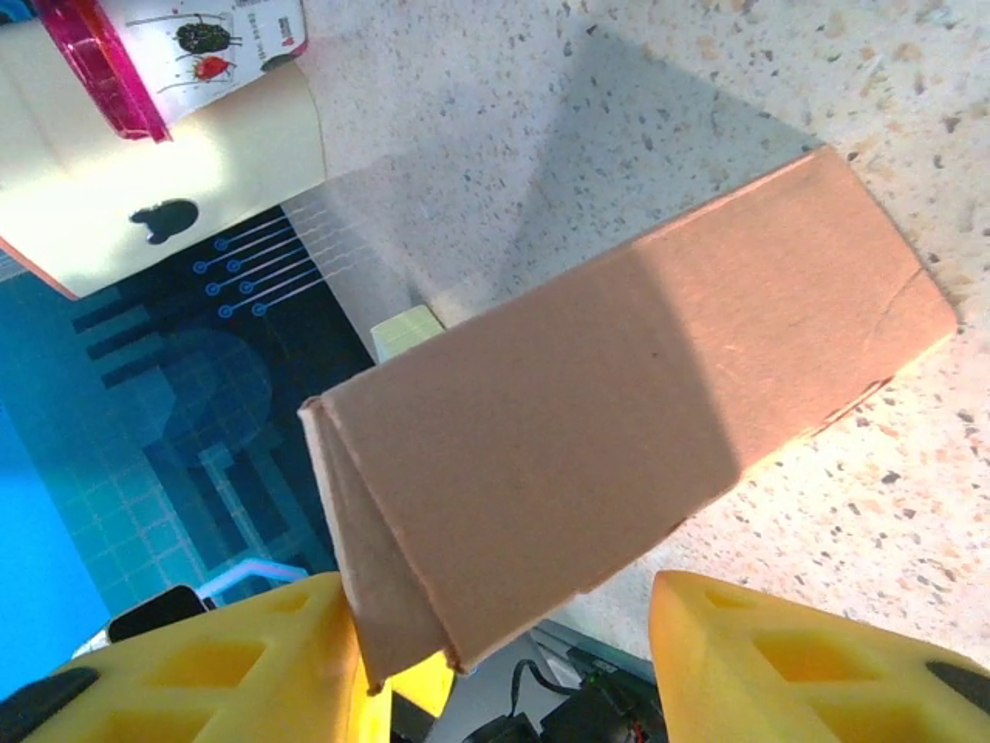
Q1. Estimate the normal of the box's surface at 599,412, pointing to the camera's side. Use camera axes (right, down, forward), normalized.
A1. (0.23, -0.19, -0.95)

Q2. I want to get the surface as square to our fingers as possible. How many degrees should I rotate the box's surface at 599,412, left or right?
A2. Turn it left by 18 deg

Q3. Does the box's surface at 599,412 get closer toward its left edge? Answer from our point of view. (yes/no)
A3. Yes

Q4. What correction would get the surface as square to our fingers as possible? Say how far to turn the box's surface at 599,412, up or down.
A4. Turn it down by 37 deg

